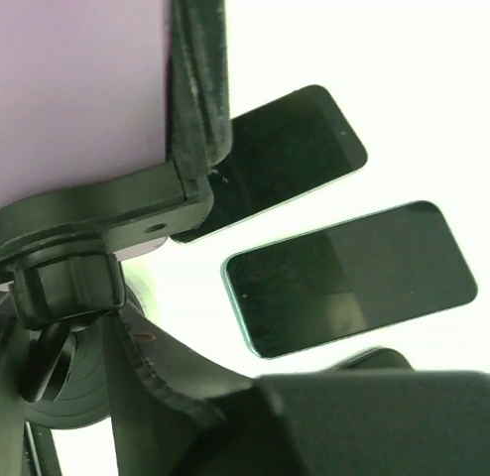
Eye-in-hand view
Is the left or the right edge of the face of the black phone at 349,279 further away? Right.
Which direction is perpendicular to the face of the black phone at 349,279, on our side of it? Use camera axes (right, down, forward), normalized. [0.26, -0.20, -0.94]
